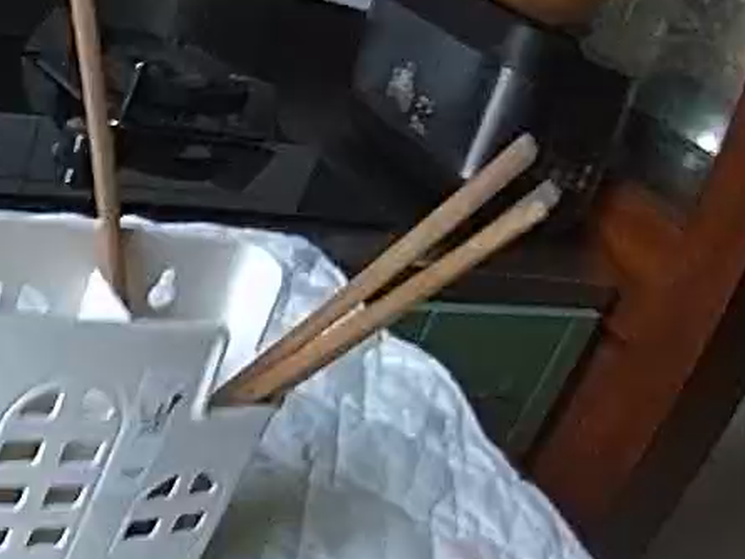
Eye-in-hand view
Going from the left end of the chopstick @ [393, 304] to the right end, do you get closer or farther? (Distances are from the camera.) Closer
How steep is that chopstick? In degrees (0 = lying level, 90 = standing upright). 60°
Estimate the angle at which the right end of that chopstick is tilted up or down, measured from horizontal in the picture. Up by 33°
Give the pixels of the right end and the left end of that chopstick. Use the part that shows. [560, 191] and [220, 412]
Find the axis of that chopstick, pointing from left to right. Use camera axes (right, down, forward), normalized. x=0.79, y=-0.51, z=-0.35
